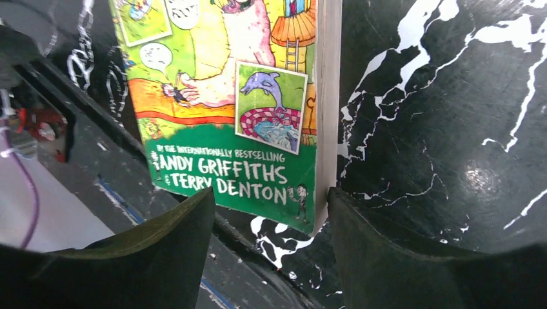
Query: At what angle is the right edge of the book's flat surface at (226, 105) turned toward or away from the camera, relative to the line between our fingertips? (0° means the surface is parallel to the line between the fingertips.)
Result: toward the camera by 29°
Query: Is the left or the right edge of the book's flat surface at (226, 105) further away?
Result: the left edge
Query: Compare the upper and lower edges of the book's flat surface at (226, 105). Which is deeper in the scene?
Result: the lower edge
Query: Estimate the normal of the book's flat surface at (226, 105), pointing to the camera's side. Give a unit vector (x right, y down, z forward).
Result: (-0.47, 0.34, -0.81)
